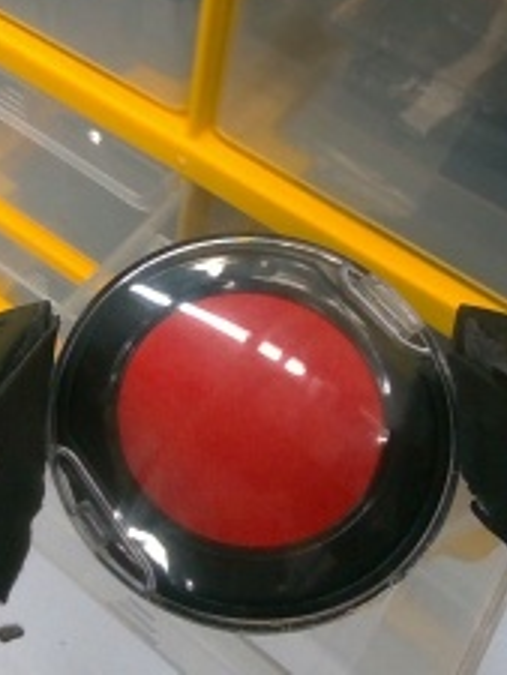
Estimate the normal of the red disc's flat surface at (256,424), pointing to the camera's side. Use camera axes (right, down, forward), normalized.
x=0.06, y=-0.43, z=-0.90
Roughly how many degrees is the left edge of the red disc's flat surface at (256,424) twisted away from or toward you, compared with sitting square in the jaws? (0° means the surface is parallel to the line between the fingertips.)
away by 2°
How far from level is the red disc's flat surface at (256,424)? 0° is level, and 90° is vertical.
8°
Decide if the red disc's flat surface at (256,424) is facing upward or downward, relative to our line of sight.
up
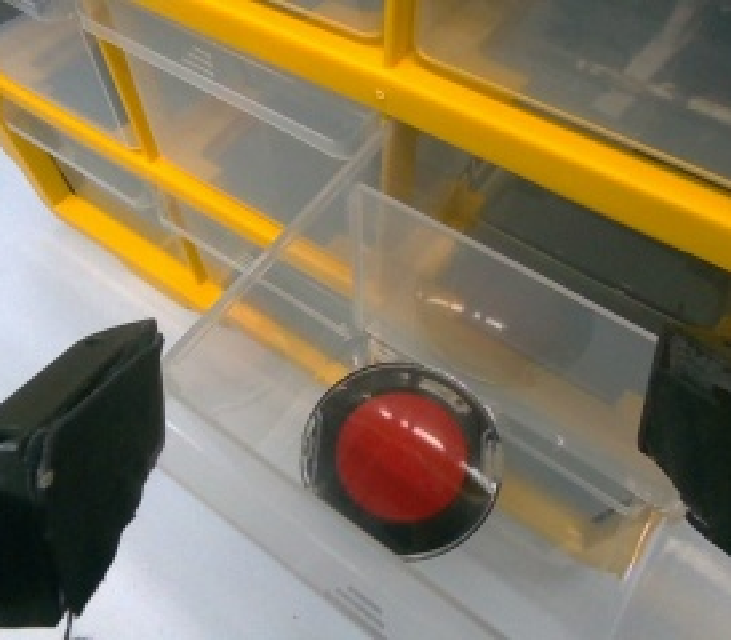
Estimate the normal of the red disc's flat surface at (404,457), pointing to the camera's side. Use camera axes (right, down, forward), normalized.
x=-0.13, y=-0.33, z=-0.94
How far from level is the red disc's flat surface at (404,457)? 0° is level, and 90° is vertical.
14°
